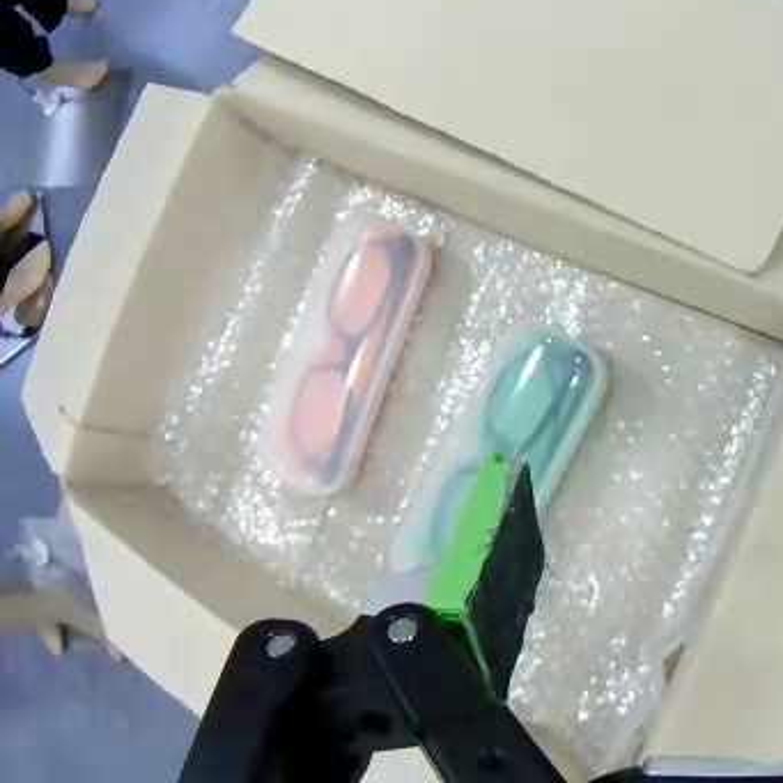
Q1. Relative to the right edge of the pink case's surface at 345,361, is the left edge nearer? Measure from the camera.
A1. No

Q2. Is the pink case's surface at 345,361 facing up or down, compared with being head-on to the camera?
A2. Up

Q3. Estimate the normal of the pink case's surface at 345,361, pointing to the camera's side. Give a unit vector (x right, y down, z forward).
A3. [-0.45, -0.09, -0.89]

